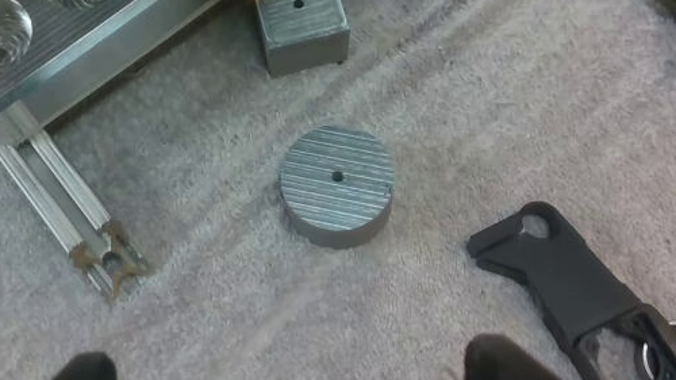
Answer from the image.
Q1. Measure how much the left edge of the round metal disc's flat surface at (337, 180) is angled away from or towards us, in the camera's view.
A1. Away by 2°

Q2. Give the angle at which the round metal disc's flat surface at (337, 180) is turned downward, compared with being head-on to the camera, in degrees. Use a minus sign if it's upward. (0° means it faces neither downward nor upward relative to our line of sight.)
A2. -20

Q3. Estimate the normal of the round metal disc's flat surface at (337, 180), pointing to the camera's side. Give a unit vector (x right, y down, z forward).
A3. (-0.03, -0.33, -0.94)

